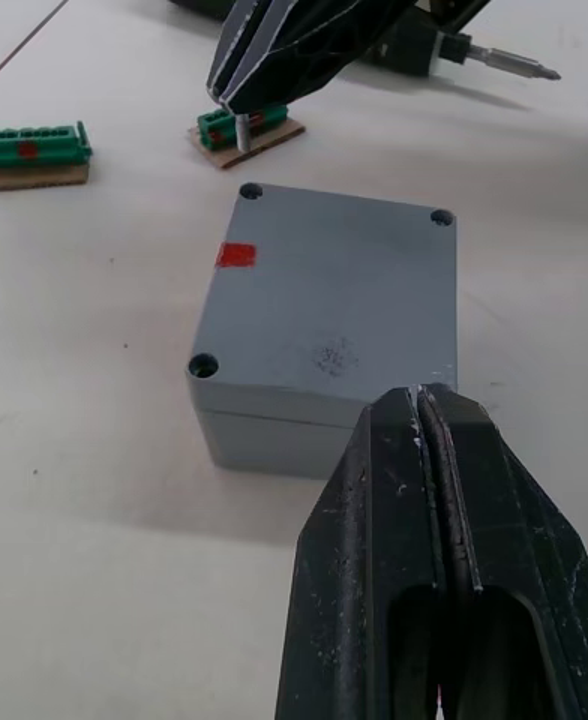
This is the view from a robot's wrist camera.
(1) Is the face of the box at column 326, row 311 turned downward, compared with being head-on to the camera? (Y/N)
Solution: N
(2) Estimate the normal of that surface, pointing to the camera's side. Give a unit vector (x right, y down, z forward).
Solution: [-0.01, -0.54, -0.84]
